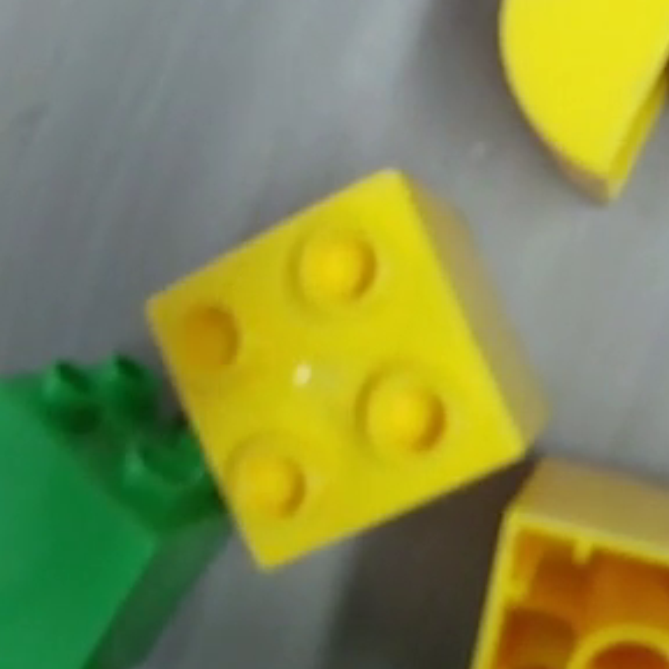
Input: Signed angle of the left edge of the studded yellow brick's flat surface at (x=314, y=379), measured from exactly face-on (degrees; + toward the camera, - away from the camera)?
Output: -18
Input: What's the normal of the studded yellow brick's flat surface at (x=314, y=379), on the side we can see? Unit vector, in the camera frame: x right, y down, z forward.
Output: [-0.30, 0.04, -0.95]
